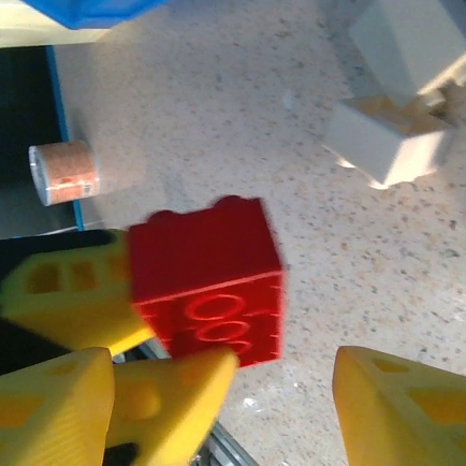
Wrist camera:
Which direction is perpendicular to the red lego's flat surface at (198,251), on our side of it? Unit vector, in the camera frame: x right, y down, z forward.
(-0.10, -0.52, -0.85)
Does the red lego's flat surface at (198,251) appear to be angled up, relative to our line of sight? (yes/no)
yes
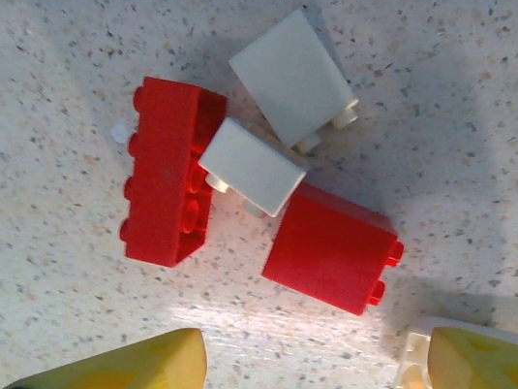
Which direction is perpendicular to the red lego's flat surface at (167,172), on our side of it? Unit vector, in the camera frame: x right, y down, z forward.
(-0.24, 0.14, -0.96)
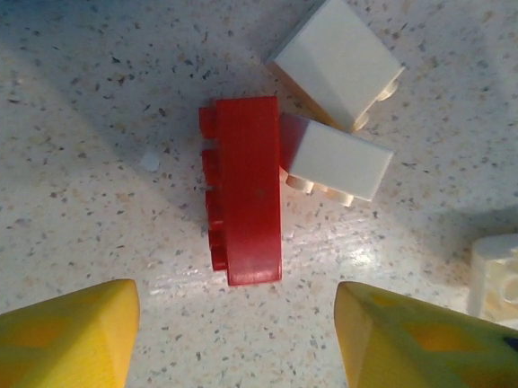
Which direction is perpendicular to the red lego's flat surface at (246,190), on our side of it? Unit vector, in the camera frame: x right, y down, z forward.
(0.16, 0.29, -0.94)
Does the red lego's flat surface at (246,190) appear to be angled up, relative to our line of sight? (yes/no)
no
